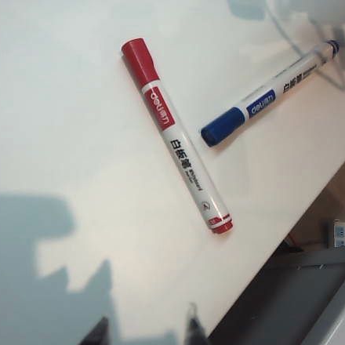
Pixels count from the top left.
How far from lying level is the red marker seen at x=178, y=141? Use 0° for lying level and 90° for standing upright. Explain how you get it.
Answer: Ends: upper x=127, y=41; lower x=224, y=233
Axis, lower to upper (right, down, forward): [-0.45, -0.89, 0.05]
Up: [0.27, -0.20, -0.94]
Result: 0 degrees
